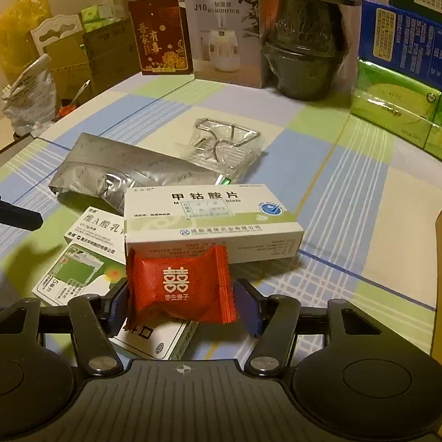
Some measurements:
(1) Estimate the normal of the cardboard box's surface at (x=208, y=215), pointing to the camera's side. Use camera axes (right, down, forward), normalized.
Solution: (0.13, -0.81, -0.57)
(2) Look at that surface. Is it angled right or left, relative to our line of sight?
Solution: Right.
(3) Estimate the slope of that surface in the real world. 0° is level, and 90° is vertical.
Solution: 17 degrees.
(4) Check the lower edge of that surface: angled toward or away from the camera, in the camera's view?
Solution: Toward.
